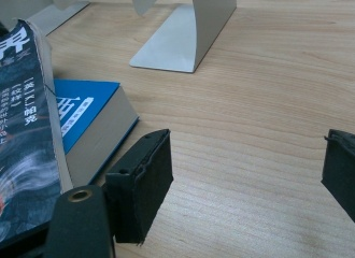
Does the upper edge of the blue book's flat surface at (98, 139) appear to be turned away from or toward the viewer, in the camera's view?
Toward
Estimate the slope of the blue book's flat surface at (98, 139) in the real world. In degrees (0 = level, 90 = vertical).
84 deg
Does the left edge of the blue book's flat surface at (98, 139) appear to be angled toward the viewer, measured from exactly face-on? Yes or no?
Yes
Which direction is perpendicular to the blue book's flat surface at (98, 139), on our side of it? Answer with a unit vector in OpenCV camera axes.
[0.90, 0.21, -0.39]
